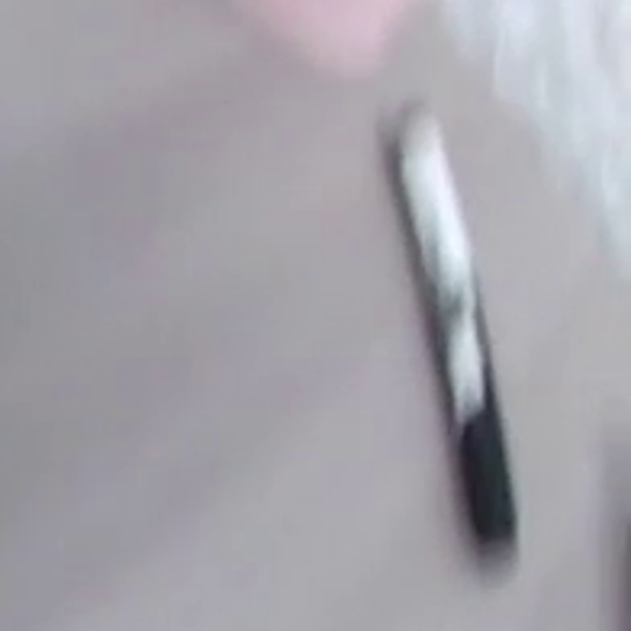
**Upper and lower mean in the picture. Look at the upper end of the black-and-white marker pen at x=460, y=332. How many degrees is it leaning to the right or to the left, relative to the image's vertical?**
To the left by 11°

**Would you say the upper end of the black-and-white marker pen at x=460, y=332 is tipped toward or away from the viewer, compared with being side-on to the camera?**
Away from the viewer

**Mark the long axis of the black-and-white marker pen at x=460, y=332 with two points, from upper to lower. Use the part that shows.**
x=407, y=111 and x=493, y=557

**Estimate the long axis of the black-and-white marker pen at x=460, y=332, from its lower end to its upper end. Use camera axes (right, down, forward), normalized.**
x=-0.12, y=-0.83, z=0.55

